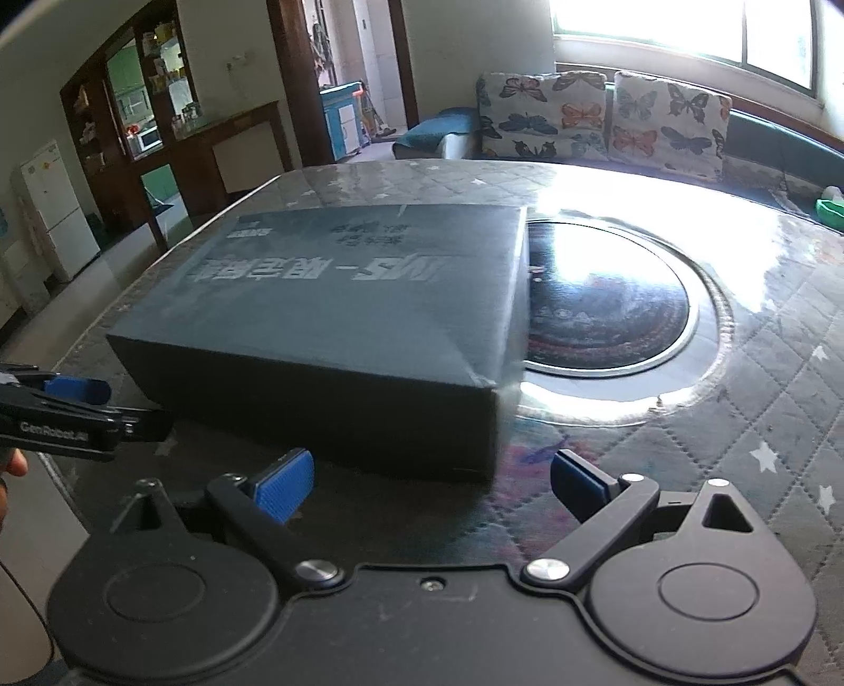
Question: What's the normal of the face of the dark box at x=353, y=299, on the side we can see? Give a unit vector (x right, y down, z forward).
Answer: [-0.11, -0.76, -0.64]

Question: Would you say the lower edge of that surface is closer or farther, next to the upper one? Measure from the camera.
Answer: Closer.

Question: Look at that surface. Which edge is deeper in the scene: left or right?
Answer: The left edge.

